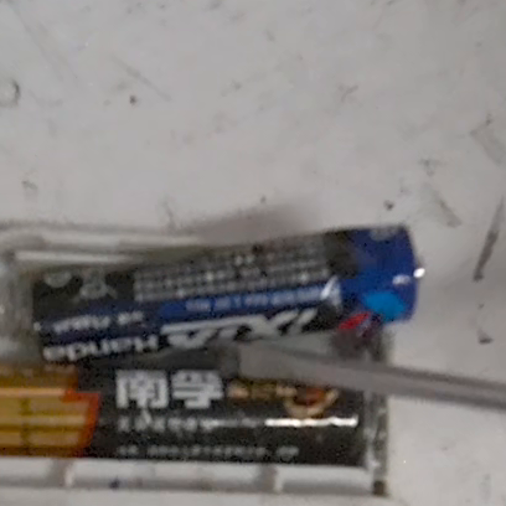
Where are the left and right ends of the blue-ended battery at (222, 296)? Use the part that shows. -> (33, 327) and (422, 265)
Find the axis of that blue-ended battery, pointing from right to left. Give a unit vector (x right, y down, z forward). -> x=-0.98, y=0.13, z=-0.14
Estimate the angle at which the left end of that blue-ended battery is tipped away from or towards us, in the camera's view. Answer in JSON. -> {"direction": "towards", "degrees": 6}
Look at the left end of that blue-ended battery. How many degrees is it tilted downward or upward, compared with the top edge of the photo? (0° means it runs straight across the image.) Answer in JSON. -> {"direction": "down", "degrees": 9}
